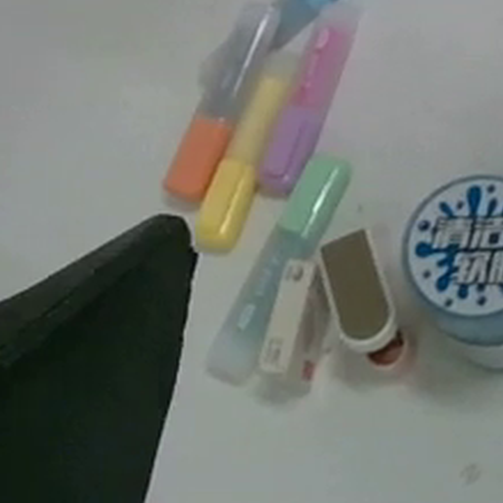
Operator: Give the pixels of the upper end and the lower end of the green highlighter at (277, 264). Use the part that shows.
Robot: (336, 157) and (215, 377)
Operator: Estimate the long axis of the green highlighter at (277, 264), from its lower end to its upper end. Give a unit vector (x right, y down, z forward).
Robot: (0.48, -0.87, 0.13)
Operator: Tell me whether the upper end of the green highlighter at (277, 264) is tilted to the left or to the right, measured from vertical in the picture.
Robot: to the right
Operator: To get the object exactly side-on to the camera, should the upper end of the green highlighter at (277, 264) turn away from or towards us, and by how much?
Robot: turn it towards us by 8°
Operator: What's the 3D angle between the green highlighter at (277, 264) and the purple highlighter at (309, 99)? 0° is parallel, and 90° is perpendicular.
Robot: 13°
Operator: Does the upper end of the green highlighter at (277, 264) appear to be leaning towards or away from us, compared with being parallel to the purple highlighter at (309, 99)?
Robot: towards us
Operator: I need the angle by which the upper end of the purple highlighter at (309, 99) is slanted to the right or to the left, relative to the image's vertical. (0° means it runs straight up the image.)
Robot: to the right by 22°
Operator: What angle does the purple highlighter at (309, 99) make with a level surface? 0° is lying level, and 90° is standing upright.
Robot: 3°
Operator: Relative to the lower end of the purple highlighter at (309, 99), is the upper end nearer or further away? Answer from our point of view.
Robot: further away
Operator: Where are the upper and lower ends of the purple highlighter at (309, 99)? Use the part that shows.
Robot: (346, 5) and (271, 194)
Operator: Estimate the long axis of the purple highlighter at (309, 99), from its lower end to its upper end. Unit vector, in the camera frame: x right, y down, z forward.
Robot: (0.34, -0.89, 0.30)
